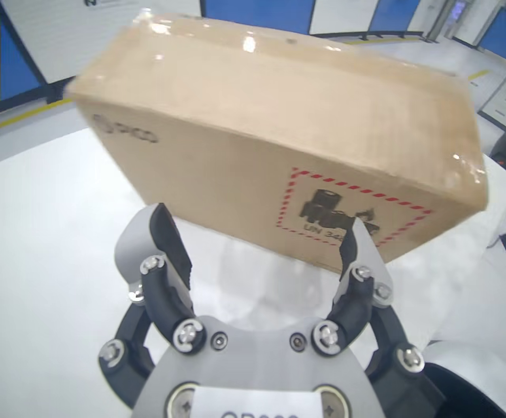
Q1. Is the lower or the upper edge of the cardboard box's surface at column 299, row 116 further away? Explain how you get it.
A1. Normal (right, down, forward): [-0.01, -0.36, -0.93]
Result: Upper

